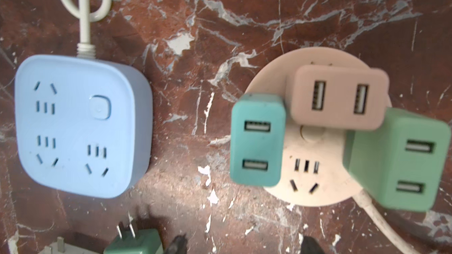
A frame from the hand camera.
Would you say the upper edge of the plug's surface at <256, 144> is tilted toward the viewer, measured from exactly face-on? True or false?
True.
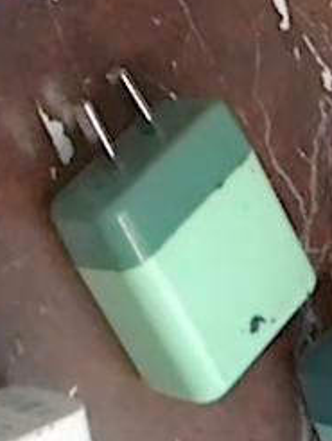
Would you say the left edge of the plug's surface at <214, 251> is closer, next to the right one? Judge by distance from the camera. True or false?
True.
